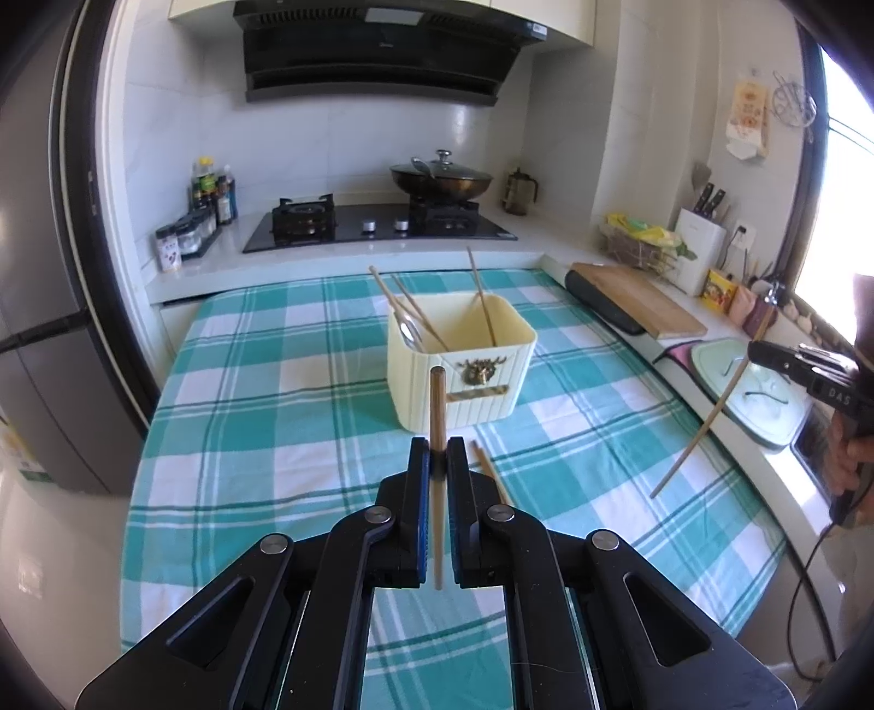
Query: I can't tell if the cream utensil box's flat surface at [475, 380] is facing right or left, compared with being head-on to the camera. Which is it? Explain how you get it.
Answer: Normal (right, down, forward): [0.28, 0.61, -0.74]
Result: right
